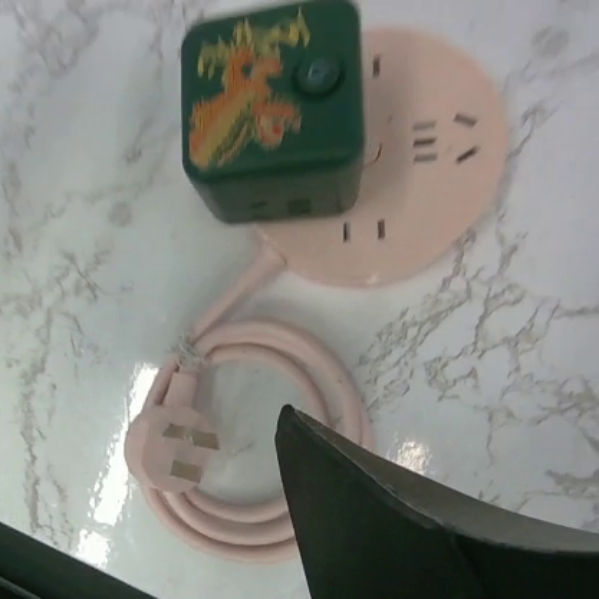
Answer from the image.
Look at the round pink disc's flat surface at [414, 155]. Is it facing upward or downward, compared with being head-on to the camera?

up

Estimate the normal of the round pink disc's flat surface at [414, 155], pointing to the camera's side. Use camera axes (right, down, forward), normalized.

[-0.03, -0.14, -0.99]

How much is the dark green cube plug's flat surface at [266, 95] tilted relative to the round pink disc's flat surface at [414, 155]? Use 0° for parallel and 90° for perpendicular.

1 deg

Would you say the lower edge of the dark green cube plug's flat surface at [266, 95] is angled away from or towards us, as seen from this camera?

towards

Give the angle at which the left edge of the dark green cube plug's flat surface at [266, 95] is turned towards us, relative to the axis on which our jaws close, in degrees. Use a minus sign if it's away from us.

-18

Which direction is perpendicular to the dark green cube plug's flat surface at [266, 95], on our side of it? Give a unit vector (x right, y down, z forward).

[-0.04, -0.14, -0.99]

